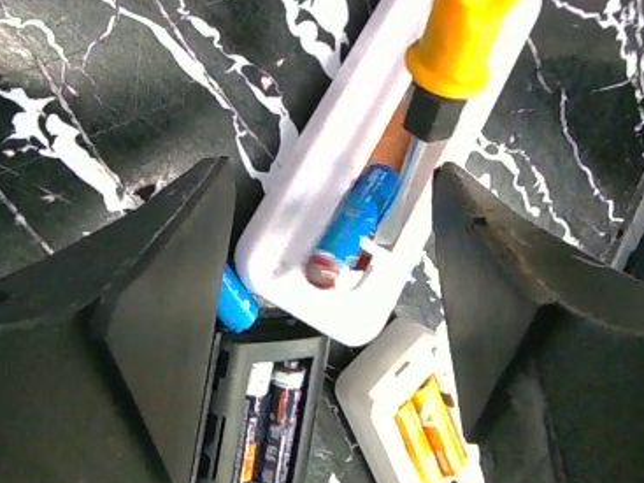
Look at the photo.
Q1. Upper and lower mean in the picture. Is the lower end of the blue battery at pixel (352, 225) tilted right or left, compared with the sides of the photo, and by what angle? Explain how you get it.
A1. Ends: lower (314, 285); upper (390, 167)
Result: 33 deg left

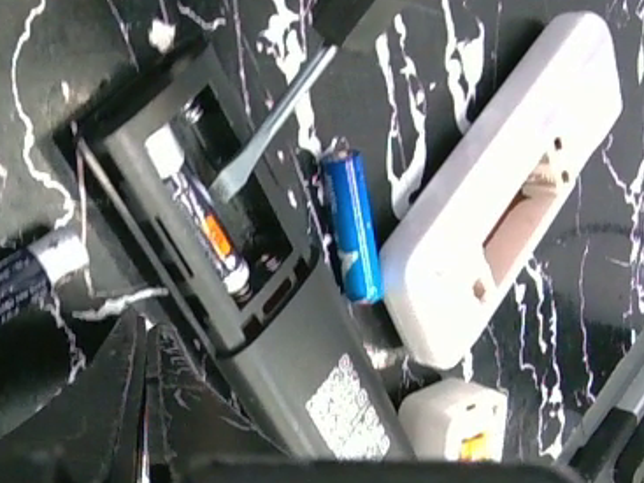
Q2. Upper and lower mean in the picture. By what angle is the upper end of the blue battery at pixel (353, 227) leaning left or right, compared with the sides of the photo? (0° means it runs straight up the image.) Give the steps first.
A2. Ends: upper (339, 151); lower (366, 303)
Result: 10 deg left

